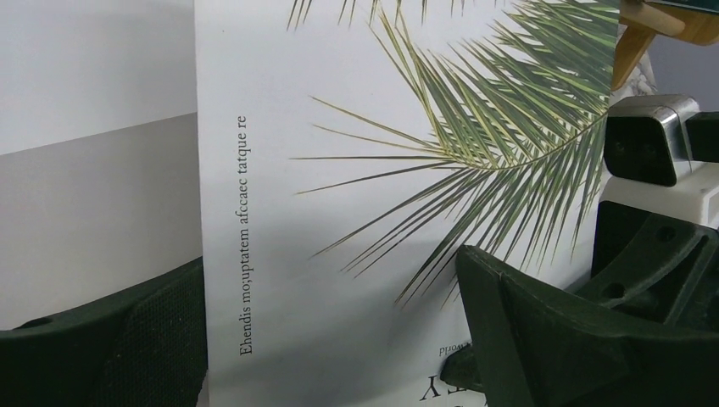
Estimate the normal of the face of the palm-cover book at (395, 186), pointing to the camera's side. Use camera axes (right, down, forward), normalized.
[0.37, 0.10, -0.92]
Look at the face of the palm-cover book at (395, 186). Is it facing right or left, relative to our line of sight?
right
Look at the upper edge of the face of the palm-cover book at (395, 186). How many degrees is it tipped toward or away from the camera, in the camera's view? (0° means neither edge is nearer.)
toward by 4°
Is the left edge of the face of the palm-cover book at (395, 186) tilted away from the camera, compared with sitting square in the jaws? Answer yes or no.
no
